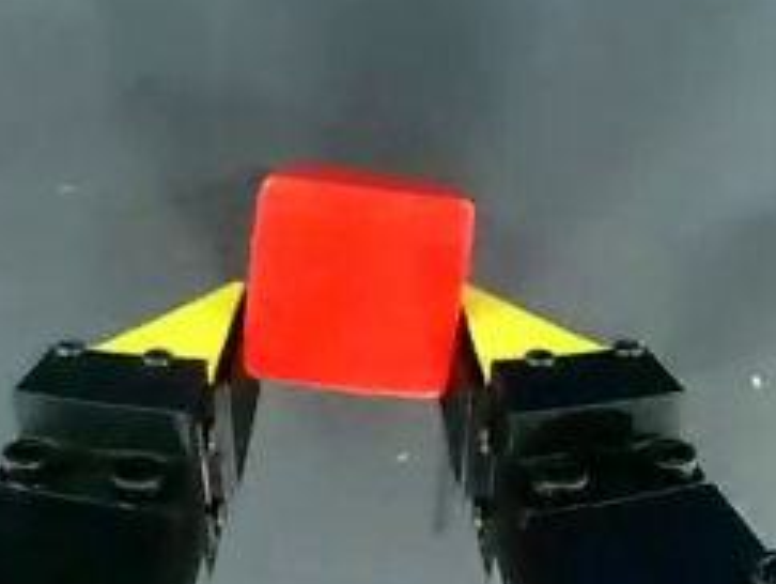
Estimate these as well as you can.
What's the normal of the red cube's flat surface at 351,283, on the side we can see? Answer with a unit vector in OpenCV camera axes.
(0.06, 0.32, -0.95)

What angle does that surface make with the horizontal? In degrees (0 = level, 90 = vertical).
4 degrees

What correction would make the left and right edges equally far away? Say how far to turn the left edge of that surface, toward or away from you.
0 degrees

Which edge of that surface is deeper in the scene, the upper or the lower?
lower

